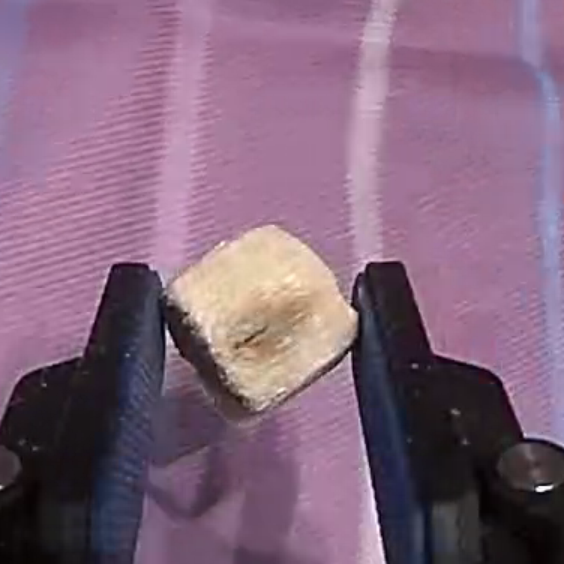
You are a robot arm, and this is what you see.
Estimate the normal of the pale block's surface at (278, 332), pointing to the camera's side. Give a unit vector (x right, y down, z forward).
[0.23, 0.00, -0.97]

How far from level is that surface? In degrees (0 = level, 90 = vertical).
17 degrees

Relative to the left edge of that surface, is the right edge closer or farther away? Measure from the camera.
farther away

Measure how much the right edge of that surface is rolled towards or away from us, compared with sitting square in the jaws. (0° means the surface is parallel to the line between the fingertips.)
11 degrees away

